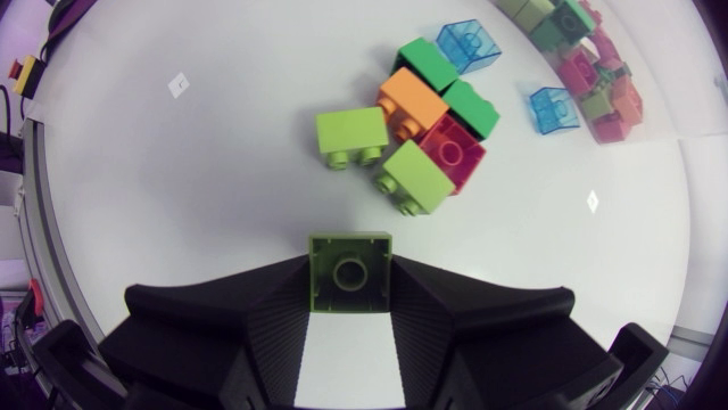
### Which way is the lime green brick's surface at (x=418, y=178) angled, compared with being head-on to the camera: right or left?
Right.

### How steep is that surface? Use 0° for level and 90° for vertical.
0 degrees.

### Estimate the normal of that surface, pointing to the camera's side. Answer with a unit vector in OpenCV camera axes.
[0.08, -0.04, -1.00]

